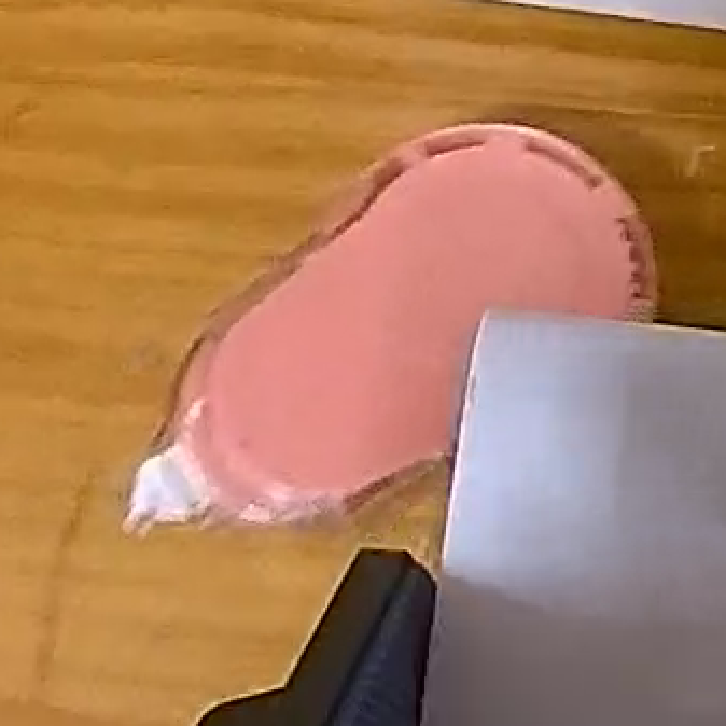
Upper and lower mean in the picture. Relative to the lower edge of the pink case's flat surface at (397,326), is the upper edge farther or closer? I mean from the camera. Farther.
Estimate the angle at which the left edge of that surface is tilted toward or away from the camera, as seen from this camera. 4 deg away from the camera.
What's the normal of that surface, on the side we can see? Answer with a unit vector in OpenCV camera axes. x=-0.10, y=-0.26, z=-0.96
